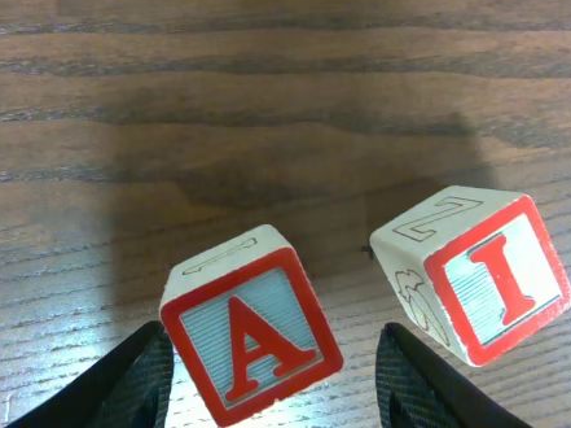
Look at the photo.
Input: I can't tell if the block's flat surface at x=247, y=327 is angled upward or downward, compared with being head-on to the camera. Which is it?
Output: Downward
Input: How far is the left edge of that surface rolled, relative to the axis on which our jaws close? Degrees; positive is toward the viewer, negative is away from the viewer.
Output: 8
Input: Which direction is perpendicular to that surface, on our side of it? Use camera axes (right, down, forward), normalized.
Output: x=0.17, y=0.10, z=-0.98
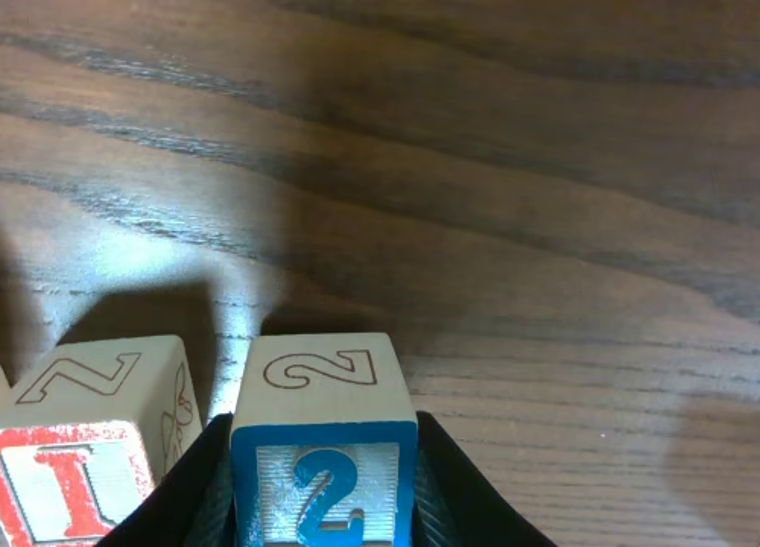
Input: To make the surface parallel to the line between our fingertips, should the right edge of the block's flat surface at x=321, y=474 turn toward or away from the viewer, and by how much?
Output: Turn it toward the viewer by 2 degrees
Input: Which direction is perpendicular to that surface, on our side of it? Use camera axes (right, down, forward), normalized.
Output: x=0.15, y=0.29, z=-0.95
